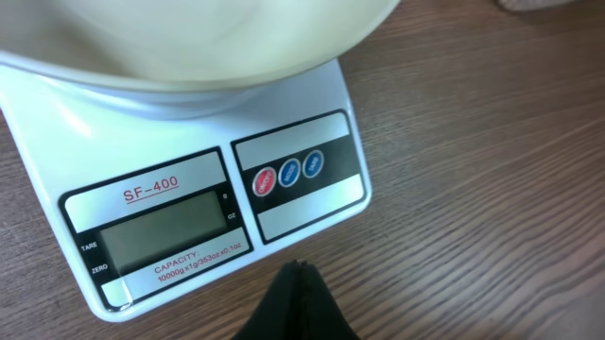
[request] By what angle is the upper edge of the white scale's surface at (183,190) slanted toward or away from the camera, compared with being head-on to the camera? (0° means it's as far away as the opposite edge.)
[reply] 7° toward
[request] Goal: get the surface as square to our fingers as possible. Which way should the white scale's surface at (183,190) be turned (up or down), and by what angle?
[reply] turn it 23° down
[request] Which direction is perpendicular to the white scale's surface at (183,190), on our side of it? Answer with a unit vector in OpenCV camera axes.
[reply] [0.41, 0.06, -0.91]
